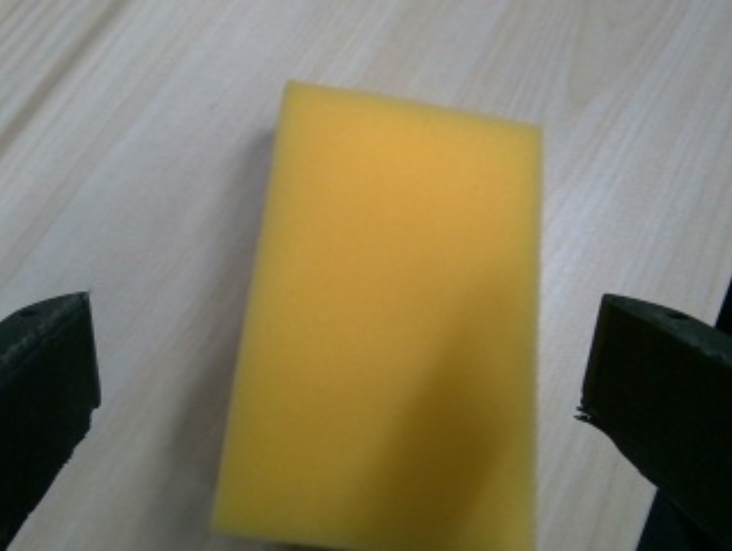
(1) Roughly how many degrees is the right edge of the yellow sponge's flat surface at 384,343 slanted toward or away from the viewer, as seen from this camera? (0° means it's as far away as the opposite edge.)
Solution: 14 degrees away from the viewer
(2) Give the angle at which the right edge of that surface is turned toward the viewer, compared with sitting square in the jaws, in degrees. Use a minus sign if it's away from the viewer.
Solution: -4
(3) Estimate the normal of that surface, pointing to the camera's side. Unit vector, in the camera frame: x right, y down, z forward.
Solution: [0.20, -0.22, -0.95]
